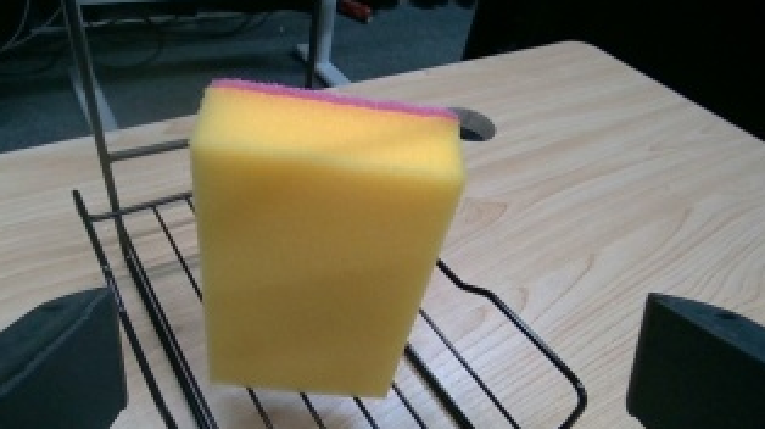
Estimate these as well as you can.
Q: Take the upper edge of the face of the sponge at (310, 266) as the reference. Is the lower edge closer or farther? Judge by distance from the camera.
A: farther
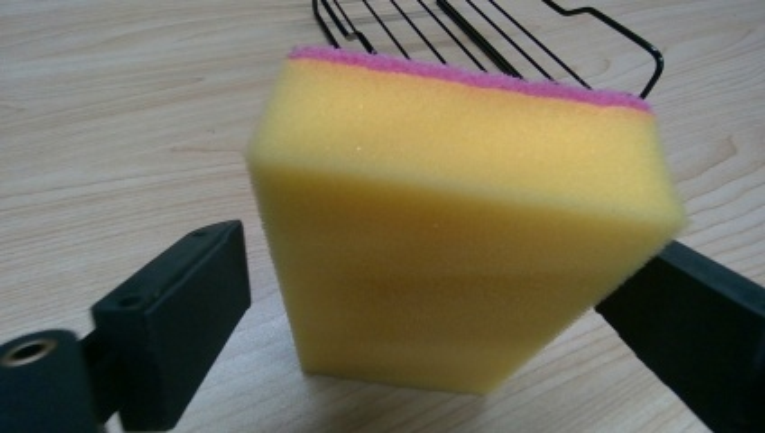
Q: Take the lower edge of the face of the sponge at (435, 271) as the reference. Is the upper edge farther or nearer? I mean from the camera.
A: nearer
